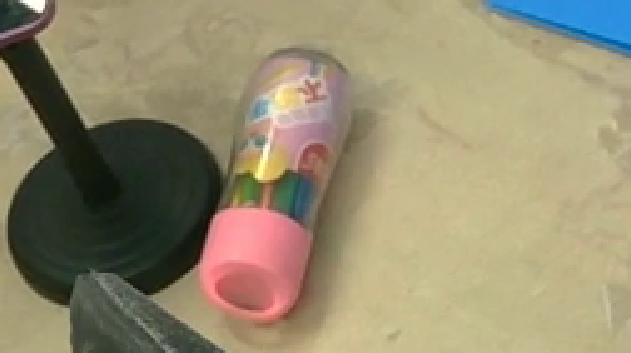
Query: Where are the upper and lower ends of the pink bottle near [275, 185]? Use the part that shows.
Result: [313, 50] and [237, 317]
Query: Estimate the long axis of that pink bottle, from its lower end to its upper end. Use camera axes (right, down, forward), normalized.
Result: x=0.20, y=-0.81, z=0.55
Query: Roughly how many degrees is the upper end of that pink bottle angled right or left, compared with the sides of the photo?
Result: 16° right
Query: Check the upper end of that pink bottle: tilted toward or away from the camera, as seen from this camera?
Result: away from the camera
